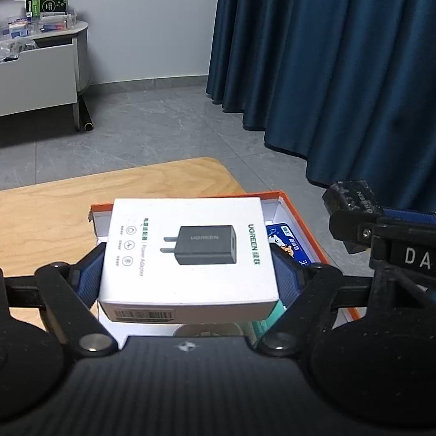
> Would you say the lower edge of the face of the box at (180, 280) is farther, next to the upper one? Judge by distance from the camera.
no
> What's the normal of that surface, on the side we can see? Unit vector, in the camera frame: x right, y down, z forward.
[0.06, -0.60, -0.80]
